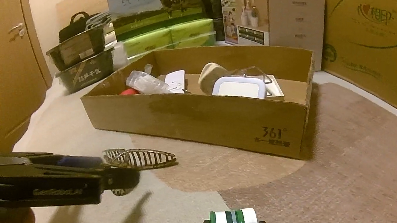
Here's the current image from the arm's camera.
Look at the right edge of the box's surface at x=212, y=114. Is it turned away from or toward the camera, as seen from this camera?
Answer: toward
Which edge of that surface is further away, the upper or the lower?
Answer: the lower edge
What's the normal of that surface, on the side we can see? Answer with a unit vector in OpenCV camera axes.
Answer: [-0.43, 0.52, -0.74]
